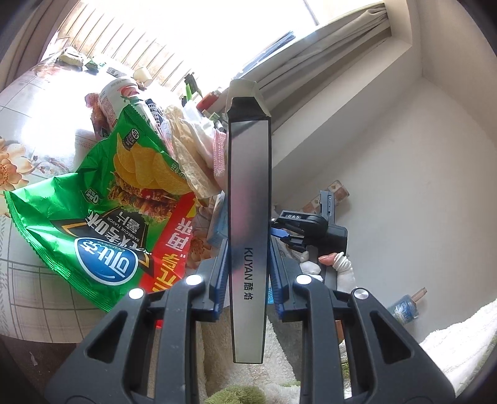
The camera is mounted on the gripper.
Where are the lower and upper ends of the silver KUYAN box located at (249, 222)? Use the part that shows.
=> (249, 363) and (249, 79)
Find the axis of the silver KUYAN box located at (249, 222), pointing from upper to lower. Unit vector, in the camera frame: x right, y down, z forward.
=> (0.00, 0.99, 0.14)
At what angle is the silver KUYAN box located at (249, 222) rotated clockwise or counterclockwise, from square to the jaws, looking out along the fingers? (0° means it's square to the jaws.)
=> 0 degrees.
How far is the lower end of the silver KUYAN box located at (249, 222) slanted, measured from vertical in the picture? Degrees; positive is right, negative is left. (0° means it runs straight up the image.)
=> 0
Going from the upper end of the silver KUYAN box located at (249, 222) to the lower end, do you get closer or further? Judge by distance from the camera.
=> Further.
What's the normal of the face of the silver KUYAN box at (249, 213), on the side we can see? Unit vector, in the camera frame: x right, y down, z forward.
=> (0.01, 0.14, -0.99)
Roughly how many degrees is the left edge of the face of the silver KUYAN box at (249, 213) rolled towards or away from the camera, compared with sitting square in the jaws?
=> 1 degree towards.
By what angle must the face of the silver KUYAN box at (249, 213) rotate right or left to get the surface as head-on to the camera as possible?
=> Turn it 1 degree left.
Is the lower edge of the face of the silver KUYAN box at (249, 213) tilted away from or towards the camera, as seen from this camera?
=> Away.
